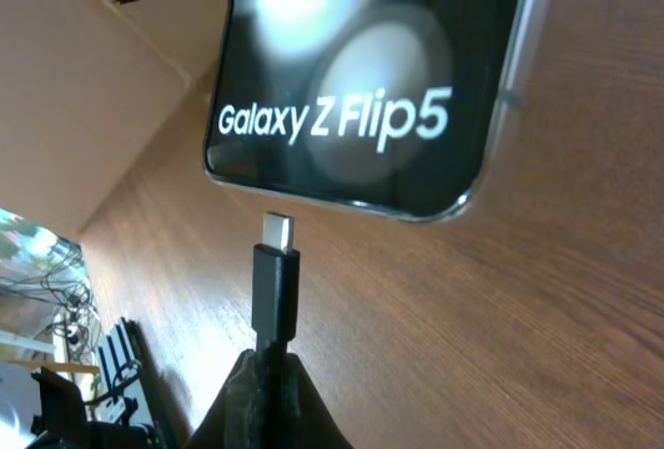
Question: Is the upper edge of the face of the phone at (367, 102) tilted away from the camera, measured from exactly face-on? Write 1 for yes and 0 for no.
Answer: 1

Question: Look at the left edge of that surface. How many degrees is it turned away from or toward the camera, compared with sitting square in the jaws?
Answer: Away from the camera by 48°

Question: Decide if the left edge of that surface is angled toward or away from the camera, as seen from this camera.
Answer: Away from the camera

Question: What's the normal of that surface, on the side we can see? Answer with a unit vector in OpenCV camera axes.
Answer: (-0.64, -0.10, -0.76)

